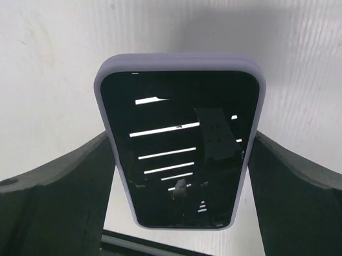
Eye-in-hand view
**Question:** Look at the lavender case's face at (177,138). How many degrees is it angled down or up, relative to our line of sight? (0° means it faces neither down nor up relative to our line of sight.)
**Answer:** down by 44°

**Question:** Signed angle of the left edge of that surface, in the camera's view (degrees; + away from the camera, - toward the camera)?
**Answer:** 2

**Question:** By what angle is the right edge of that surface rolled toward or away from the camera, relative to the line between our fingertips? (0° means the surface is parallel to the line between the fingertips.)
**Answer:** 0°

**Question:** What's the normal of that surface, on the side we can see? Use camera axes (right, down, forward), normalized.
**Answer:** [-0.05, 0.66, -0.75]

